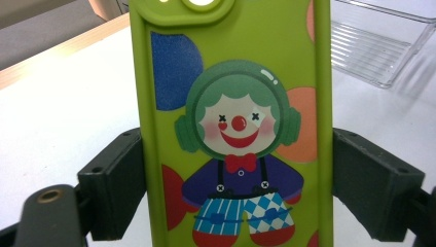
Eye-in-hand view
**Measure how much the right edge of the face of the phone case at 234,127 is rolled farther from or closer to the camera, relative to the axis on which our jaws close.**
1° farther

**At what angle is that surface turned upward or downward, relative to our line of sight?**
8° down

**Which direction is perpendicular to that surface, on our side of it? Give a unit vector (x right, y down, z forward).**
x=0.02, y=0.12, z=-0.99

